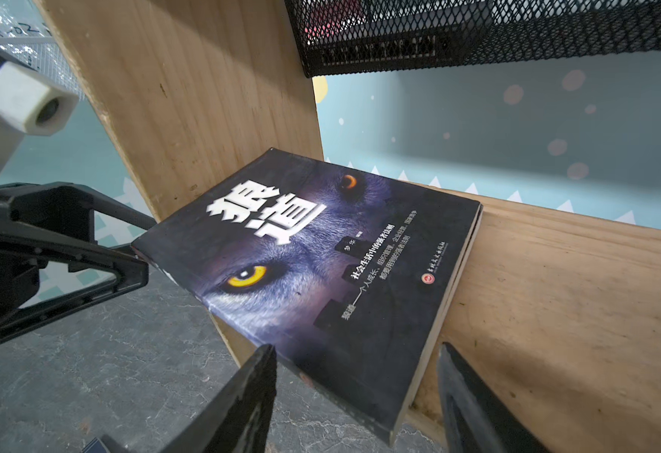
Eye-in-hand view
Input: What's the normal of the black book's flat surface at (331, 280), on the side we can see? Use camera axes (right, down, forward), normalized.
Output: (-0.14, -0.74, -0.66)
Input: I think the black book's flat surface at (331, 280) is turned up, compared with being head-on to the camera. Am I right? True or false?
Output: true
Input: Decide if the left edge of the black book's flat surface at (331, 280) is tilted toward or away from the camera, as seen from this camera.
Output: away
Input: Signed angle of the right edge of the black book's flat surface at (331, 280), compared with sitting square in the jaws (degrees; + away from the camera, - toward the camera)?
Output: -5
